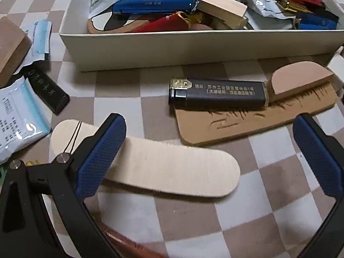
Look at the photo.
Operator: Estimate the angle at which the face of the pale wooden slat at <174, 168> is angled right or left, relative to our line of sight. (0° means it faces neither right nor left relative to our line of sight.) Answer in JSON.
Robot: {"direction": "right", "degrees": 3}
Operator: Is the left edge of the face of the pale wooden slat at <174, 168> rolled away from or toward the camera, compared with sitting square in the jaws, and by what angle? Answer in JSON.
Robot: {"direction": "toward", "degrees": 11}
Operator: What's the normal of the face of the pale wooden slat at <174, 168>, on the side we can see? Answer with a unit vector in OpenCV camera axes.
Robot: [0.05, -0.30, -0.95]
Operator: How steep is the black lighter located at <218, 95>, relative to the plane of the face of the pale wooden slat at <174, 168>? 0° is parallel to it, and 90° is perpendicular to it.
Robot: 3°
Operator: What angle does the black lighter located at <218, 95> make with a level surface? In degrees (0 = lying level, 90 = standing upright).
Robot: 0°
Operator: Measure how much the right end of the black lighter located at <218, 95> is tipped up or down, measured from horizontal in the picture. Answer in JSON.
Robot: {"direction": "none", "degrees": 0}
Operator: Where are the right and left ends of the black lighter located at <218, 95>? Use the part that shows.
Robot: <268, 95> and <168, 94>
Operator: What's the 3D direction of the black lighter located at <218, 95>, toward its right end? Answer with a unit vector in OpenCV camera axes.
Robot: [1.00, 0.02, 0.00]
